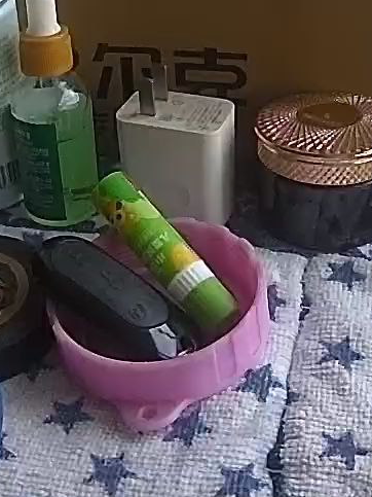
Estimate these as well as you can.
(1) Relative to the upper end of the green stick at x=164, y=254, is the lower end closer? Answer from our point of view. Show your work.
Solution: Ends: lower x=228, y=329; upper x=101, y=178
Axis, upper to lower (right, down, forward): x=0.63, y=0.73, z=-0.26
Result: yes
